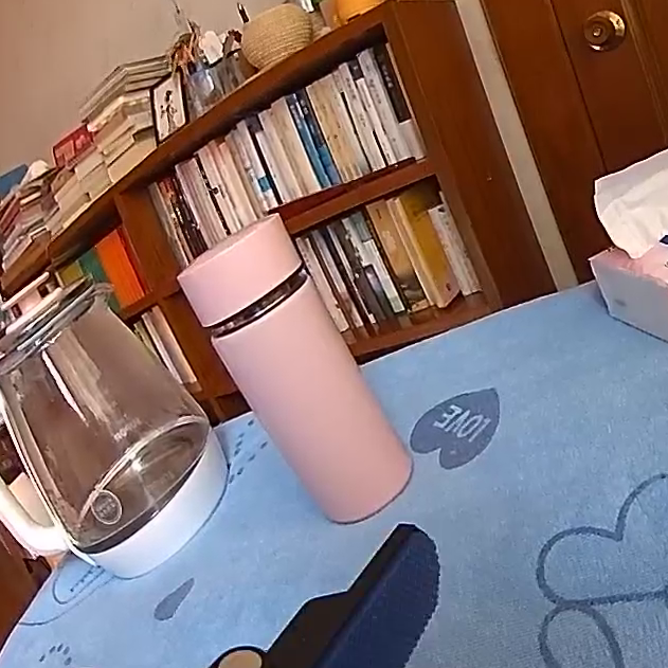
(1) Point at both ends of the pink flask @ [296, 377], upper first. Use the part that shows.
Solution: [227, 238] and [377, 510]
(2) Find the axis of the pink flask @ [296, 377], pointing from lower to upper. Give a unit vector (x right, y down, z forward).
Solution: [-0.45, -0.85, -0.27]
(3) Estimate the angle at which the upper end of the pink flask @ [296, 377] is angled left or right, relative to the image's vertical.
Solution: 29° left
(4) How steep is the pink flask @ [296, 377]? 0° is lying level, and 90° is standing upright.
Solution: 89°
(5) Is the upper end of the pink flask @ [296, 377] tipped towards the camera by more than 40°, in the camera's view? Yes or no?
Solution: No
